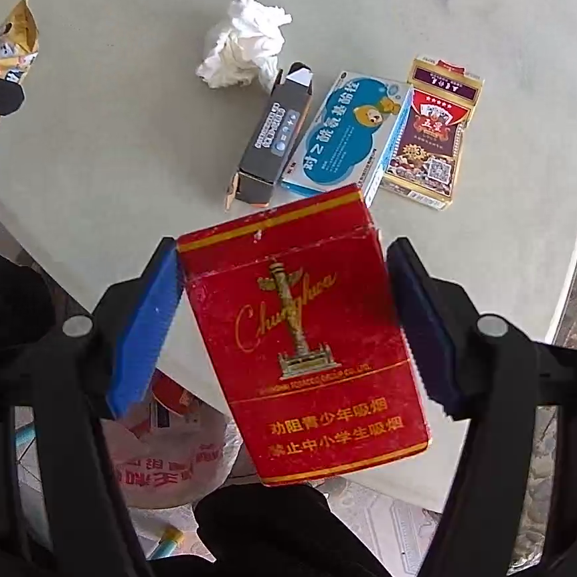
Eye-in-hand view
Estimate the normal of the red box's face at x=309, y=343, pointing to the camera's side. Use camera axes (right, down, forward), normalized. (-0.11, 0.16, -0.98)
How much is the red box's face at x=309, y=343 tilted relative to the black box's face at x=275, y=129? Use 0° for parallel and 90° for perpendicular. 21 degrees
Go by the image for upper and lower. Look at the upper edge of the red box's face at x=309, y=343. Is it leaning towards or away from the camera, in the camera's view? towards
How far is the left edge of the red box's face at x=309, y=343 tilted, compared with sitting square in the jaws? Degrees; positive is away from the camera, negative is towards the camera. 6
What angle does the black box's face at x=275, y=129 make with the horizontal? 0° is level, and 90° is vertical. 3 degrees
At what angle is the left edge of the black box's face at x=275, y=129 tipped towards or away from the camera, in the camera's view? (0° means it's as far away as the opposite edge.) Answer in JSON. {"direction": "towards", "degrees": 8}
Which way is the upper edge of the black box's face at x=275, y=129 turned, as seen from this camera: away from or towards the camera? away
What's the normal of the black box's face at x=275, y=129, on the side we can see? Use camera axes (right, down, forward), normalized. (0.14, -0.10, -0.98)
